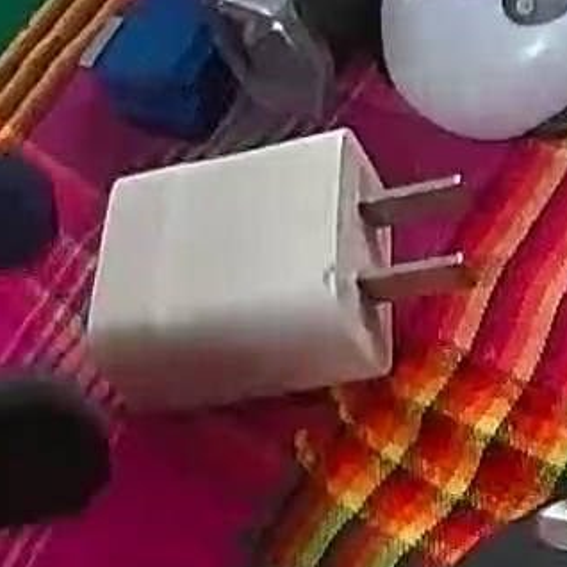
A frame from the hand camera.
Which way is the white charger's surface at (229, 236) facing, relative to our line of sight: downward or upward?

Up

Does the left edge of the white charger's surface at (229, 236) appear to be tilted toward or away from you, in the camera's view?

Away

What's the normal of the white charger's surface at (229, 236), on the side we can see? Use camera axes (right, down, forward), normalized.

[-0.45, -0.48, -0.75]

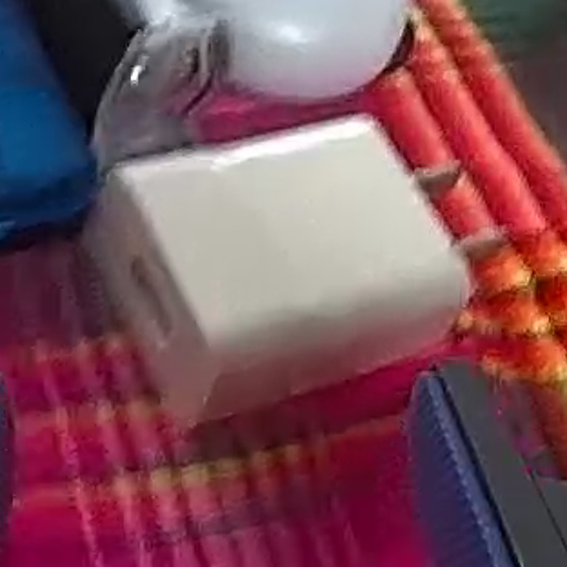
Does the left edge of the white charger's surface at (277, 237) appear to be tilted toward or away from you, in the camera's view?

Toward

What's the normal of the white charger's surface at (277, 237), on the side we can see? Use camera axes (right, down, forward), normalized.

[0.31, -0.53, -0.79]

